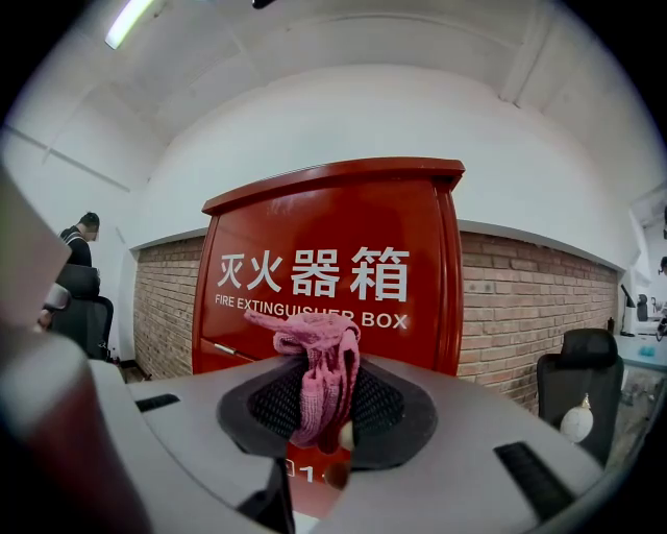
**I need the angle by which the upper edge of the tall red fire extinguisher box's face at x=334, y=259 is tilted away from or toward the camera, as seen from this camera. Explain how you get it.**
Normal (right, down, forward): x=-0.27, y=-0.17, z=-0.95
Result: Away from the camera by 13°

